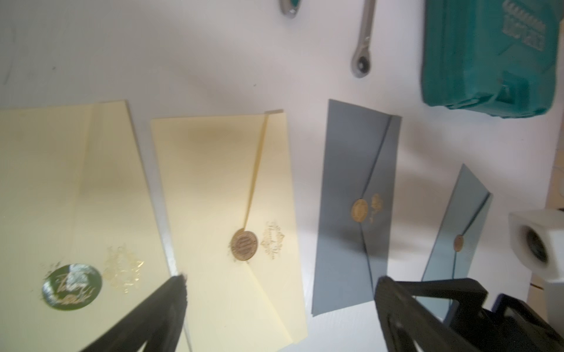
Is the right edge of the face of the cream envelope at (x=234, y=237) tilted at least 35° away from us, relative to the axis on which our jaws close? No
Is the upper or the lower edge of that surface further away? Lower
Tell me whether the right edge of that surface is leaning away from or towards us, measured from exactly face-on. Away
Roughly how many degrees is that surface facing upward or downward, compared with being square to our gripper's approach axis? Up by 22°
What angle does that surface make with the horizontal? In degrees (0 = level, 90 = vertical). 0°
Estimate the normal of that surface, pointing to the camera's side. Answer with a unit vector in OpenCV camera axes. [0.39, 0.07, -0.92]
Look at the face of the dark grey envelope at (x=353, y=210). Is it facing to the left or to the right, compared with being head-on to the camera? Right
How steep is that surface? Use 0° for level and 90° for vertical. 0°
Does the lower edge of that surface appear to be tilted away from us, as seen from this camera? Yes
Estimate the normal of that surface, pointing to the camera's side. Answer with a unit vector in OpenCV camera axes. [0.39, 0.07, -0.92]
